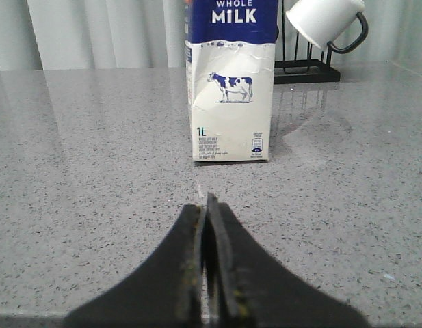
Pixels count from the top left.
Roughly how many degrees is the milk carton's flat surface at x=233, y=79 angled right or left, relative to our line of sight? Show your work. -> Normal (right, down, forward): (0.01, 0.44, -0.90)
Result: Right by 4°.
